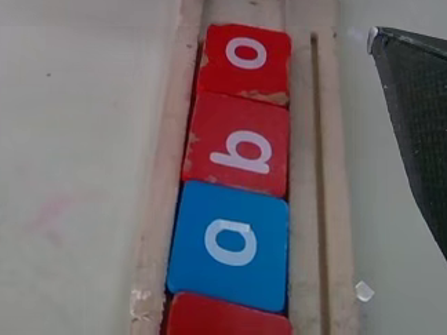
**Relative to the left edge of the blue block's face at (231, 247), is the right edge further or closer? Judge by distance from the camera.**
further

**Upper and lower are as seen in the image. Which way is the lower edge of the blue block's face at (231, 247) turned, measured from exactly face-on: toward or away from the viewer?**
toward

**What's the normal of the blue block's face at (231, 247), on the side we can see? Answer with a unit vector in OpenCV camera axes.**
[0.13, -0.40, -0.91]

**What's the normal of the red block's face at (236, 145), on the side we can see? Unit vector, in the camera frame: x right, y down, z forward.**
[0.17, -0.39, -0.91]

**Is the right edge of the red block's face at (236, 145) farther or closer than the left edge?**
farther

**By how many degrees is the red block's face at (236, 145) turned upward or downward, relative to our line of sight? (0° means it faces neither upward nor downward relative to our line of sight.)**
26 degrees up

